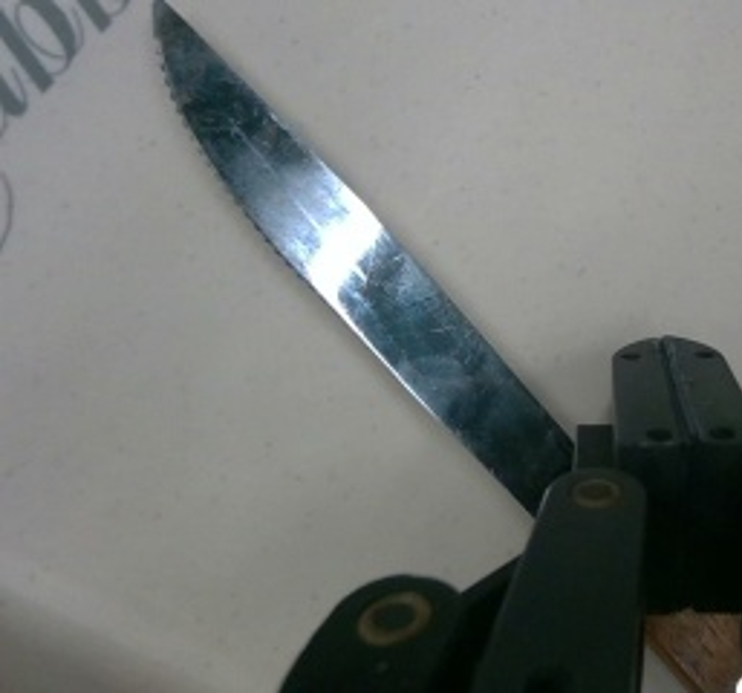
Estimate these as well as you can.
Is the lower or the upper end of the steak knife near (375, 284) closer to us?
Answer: Lower
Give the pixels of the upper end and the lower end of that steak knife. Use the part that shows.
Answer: (135, 13) and (557, 489)
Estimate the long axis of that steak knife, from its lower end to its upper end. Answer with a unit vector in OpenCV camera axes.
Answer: (-0.63, -0.75, 0.19)
